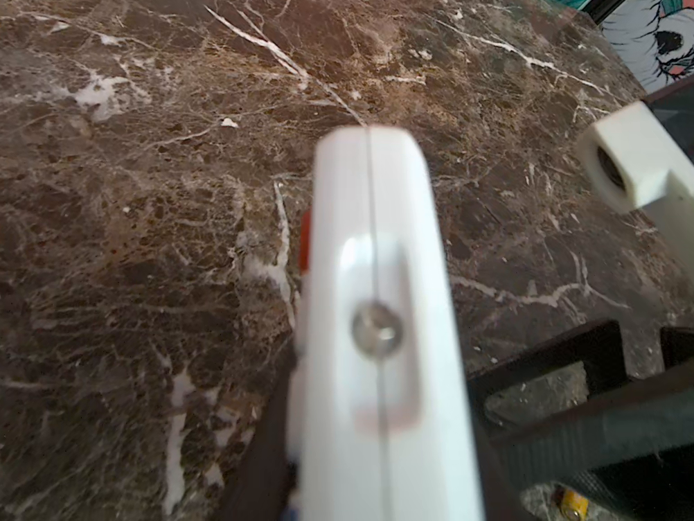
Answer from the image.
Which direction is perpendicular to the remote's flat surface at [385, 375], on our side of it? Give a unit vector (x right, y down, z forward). x=-0.03, y=-0.34, z=-0.94
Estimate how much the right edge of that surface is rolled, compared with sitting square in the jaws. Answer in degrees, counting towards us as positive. 0
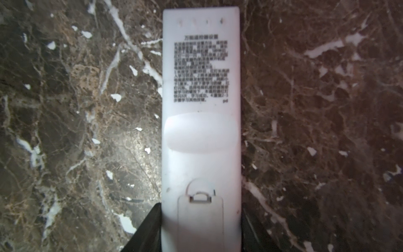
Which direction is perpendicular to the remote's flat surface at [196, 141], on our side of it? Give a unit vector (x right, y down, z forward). x=-0.03, y=-0.06, z=-1.00
